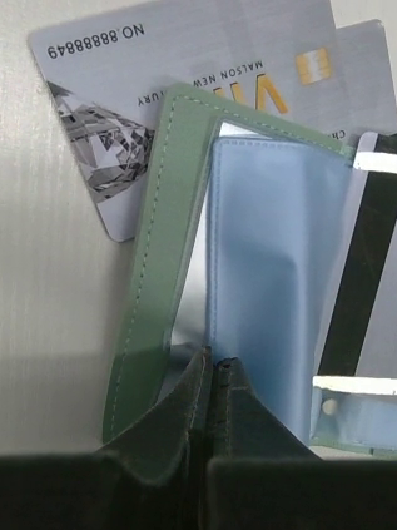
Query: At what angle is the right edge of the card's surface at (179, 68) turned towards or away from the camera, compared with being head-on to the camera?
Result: 18 degrees away
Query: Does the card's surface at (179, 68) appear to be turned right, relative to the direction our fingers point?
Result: yes
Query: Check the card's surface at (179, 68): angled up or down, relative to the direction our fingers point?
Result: up
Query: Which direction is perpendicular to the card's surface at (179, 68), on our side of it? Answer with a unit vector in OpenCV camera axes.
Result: x=0.33, y=0.15, z=-0.93
